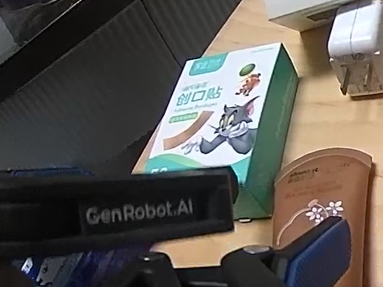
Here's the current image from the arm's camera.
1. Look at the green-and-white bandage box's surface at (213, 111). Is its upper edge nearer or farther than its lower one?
farther
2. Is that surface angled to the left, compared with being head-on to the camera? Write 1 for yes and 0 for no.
1
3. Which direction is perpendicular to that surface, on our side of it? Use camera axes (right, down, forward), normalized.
x=-0.51, y=-0.60, z=-0.62
